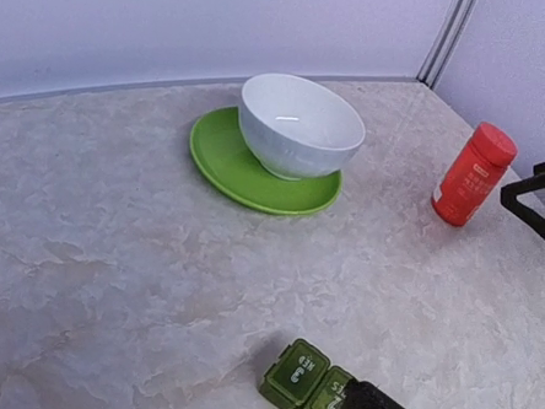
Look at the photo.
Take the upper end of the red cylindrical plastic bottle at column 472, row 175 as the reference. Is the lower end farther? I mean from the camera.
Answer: yes
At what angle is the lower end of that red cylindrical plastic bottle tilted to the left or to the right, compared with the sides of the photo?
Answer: 35 degrees left
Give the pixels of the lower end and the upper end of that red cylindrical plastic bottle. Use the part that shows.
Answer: column 441, row 217 and column 501, row 130
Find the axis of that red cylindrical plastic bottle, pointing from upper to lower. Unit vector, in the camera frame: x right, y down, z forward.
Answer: x=-0.32, y=0.69, z=0.65
